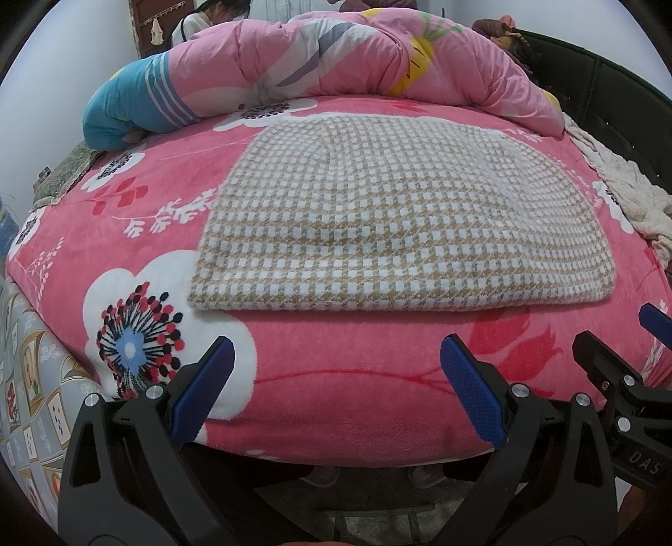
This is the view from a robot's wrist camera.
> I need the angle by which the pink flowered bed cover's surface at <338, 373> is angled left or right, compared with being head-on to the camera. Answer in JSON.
{"direction": "left", "degrees": 2}
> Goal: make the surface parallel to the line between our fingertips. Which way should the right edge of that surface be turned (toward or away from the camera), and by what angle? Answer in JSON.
{"turn": "away", "degrees": 3}
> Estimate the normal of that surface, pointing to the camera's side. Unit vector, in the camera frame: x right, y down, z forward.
x=-0.04, y=-0.32, z=-0.95
